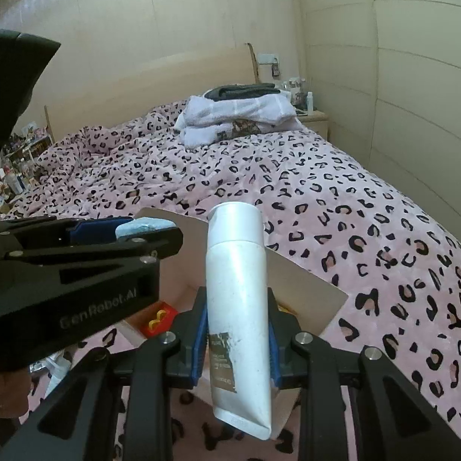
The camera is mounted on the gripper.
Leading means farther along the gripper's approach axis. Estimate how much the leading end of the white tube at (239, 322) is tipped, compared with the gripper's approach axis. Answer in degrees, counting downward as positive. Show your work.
Ends: upper (236, 201); lower (241, 440)
Axis, lower to upper (right, down, forward): [-0.01, -0.90, 0.44]
Fingers: [0.01, -0.25, 0.97]
Result: -49
